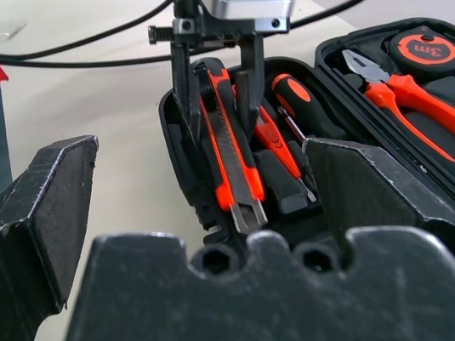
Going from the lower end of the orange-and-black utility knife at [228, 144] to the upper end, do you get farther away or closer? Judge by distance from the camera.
Farther away
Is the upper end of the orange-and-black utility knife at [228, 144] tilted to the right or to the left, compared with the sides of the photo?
To the left
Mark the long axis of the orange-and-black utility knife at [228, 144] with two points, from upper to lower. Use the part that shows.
[206, 57] and [250, 233]
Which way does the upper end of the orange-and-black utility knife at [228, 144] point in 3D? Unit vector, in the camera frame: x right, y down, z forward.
x=-0.20, y=-0.85, z=0.48
